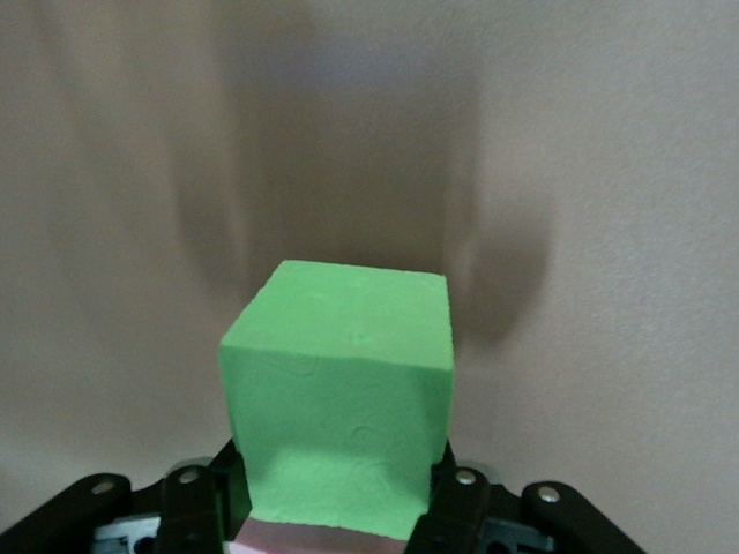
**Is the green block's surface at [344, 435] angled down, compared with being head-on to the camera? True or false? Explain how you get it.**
Normal (right, down, forward): x=-0.11, y=0.39, z=-0.91
Result: true

